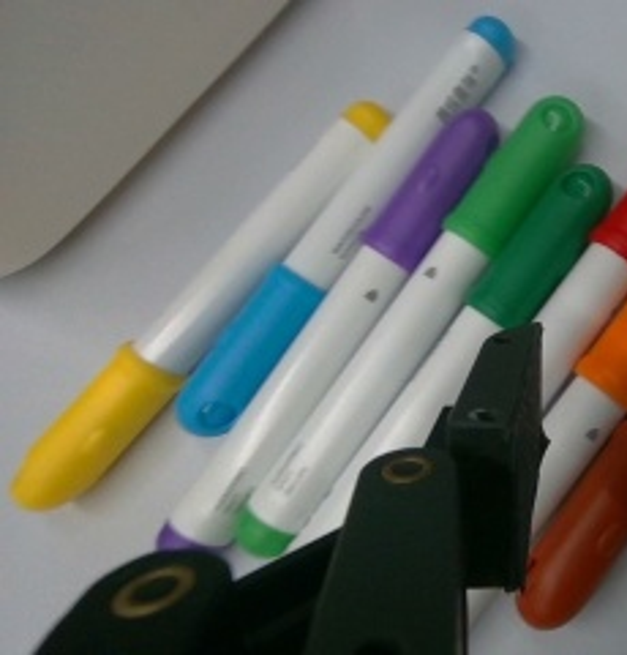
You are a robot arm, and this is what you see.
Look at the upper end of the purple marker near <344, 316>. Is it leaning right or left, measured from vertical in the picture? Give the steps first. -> Ends: upper <489, 115>; lower <173, 553>
Result: Right
